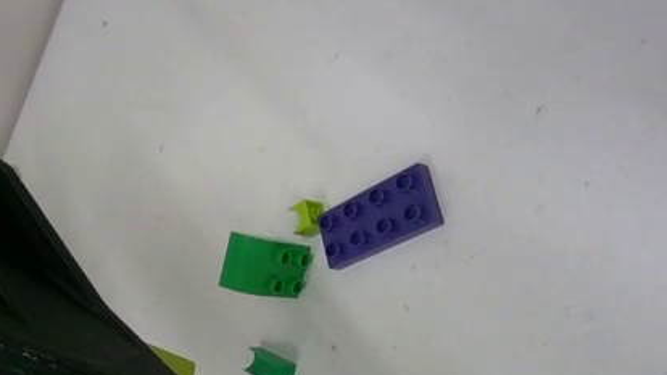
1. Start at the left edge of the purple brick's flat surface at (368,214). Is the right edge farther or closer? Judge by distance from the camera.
Closer.
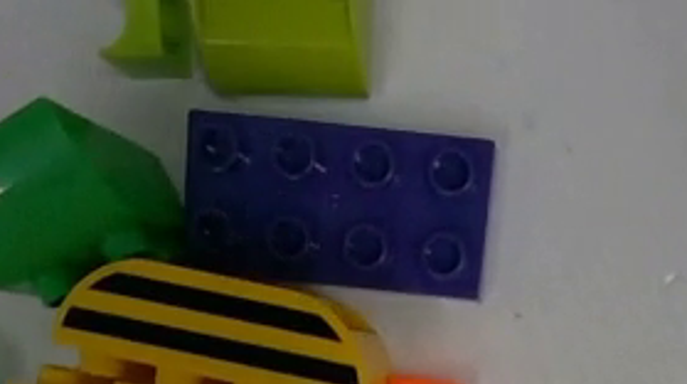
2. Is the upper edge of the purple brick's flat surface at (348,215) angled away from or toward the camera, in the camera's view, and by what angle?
Away by 6°.
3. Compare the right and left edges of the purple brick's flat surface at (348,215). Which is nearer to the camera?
Right.
